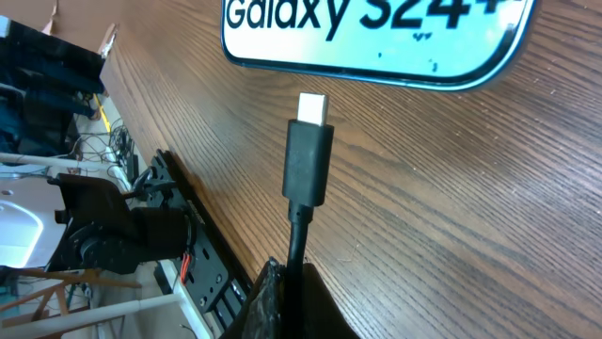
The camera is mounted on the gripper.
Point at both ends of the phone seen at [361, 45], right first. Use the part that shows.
[523, 55] and [221, 37]

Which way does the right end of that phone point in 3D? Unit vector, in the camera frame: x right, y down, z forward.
(0.78, 0.28, -0.56)

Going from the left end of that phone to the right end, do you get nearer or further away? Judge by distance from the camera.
Nearer

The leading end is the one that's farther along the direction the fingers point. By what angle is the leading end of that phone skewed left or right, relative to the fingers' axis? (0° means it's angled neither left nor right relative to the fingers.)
51° left

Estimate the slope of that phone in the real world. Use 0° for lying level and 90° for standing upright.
3°

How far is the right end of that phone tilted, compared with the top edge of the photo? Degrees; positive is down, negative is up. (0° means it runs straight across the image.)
3

